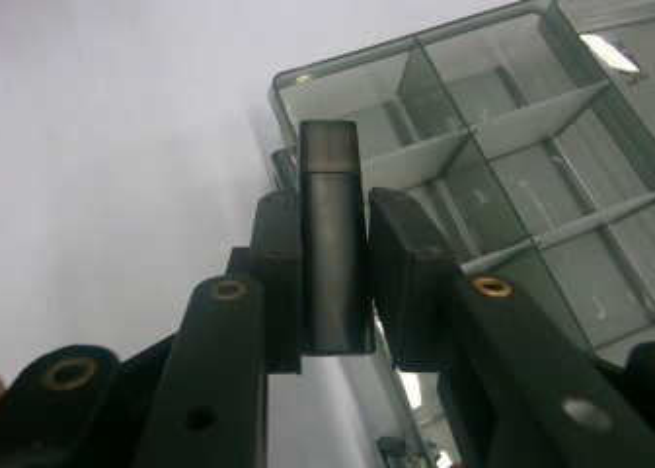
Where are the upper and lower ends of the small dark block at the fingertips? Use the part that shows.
(x=330, y=120) and (x=338, y=354)
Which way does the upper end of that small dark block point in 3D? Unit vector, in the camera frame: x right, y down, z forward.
(-0.02, -0.90, 0.44)
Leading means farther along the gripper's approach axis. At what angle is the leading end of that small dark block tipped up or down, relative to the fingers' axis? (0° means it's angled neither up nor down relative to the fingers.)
Up by 46 deg
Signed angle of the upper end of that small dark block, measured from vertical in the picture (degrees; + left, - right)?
2
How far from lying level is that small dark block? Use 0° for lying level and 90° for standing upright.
8 deg
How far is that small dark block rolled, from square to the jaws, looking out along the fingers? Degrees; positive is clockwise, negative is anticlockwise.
0
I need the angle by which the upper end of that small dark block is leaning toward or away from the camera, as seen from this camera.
Away by 28 deg
